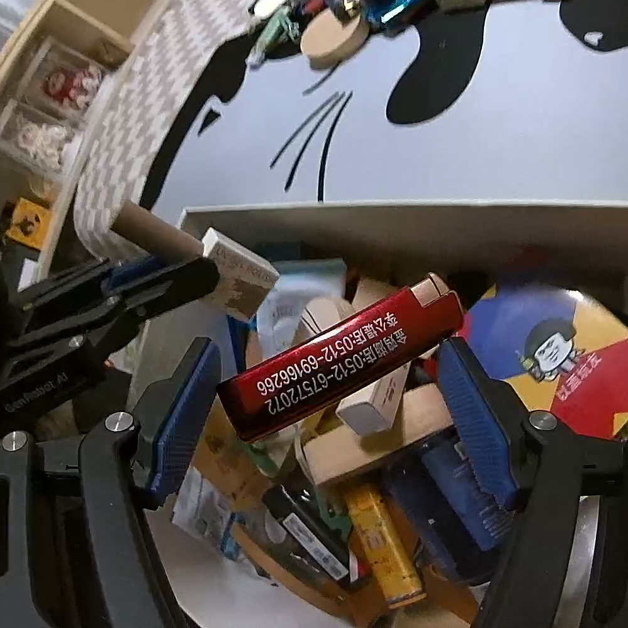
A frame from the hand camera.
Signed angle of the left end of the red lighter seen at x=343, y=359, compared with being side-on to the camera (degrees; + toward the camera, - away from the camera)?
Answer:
5
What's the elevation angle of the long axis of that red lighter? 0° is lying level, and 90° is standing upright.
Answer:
27 degrees.
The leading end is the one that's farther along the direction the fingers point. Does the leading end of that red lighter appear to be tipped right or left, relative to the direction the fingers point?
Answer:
Right.
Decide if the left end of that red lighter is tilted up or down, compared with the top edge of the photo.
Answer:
Down.
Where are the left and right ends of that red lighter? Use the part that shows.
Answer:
x=229, y=419 and x=454, y=291
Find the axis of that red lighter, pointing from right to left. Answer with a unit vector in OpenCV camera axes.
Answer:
(-0.87, 0.48, -0.07)
